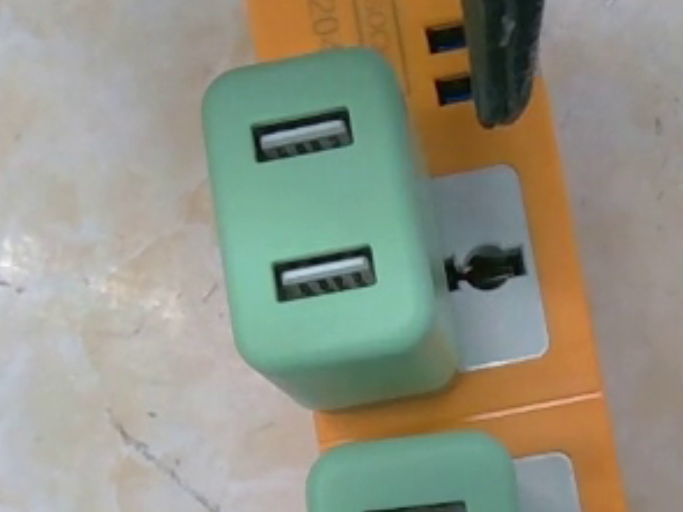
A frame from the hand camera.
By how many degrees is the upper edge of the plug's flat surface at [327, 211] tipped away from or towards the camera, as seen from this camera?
19 degrees away
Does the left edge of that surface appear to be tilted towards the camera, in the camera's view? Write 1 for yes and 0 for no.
0
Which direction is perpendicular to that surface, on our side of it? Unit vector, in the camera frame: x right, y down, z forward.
x=-0.14, y=-0.28, z=-0.95
